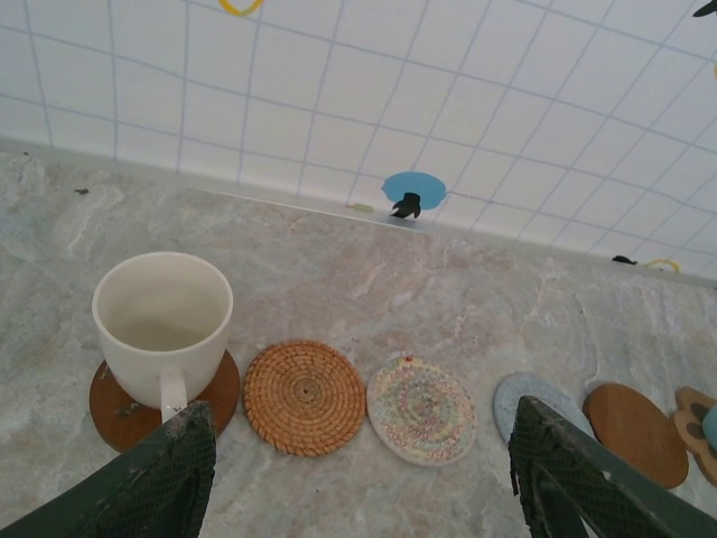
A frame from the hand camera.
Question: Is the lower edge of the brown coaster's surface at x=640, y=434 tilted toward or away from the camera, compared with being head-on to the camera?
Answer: toward

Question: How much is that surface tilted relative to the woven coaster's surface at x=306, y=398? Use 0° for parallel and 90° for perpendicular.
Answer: 1°

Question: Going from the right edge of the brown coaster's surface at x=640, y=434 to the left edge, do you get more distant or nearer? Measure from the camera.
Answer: nearer

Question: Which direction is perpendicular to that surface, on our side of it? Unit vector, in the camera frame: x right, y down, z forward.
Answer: [0.28, -0.67, -0.69]

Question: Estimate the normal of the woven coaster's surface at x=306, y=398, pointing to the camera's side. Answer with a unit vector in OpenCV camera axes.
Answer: [0.30, -0.67, -0.68]

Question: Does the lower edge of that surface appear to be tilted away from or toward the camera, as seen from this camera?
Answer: toward

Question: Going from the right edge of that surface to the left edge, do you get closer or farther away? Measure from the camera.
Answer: closer

